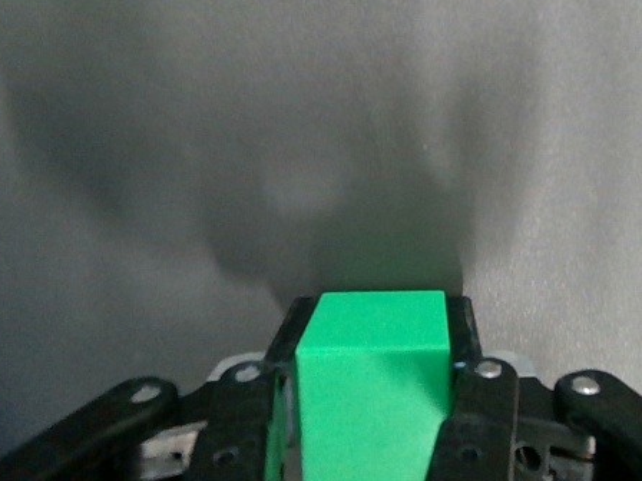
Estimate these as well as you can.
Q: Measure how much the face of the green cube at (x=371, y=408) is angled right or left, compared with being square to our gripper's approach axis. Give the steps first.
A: Normal (right, down, forward): x=-0.11, y=0.29, z=-0.95
Fingers: x=0.17, y=-0.26, z=0.95
Result: Right by 3 deg
